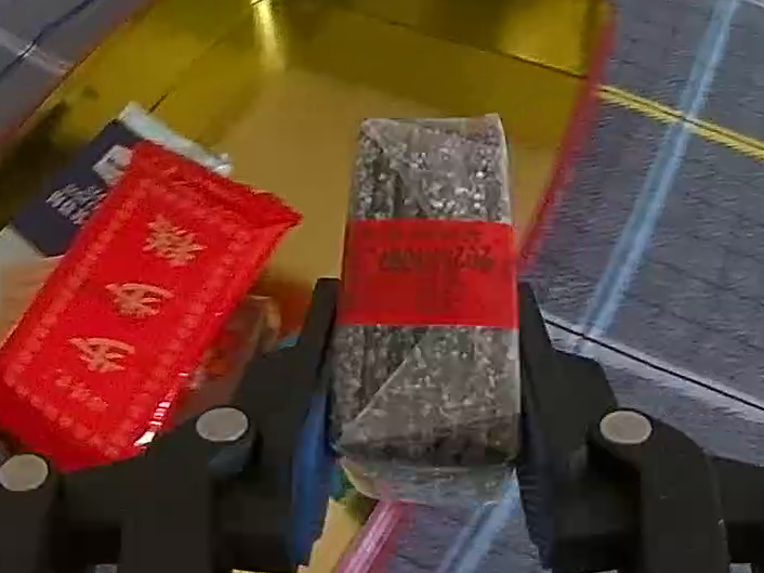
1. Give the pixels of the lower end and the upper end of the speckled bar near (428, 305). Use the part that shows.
(423, 495) and (432, 113)
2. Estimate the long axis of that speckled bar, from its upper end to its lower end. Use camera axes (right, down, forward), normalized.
x=-0.06, y=0.91, z=-0.41
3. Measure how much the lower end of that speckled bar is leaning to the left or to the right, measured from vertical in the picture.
to the left by 1°
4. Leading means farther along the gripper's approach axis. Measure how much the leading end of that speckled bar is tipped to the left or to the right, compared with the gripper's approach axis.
to the right by 2°
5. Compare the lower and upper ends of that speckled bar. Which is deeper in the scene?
the upper end
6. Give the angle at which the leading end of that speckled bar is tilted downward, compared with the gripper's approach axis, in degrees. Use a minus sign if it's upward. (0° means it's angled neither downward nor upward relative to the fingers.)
-37
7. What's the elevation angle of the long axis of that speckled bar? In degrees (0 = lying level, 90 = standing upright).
4°
